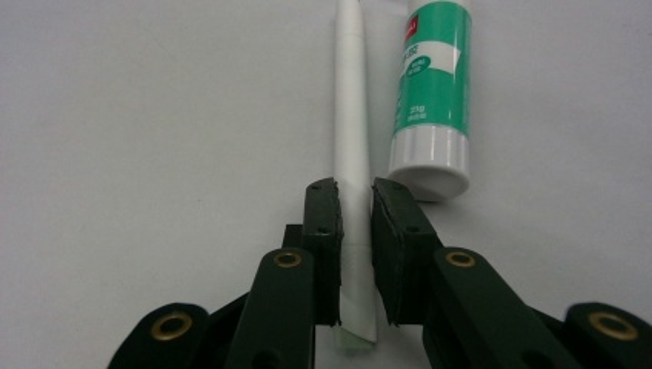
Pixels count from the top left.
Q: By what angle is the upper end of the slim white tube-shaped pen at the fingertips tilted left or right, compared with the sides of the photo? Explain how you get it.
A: Ends: upper column 347, row 0; lower column 360, row 346
Result: left by 2°
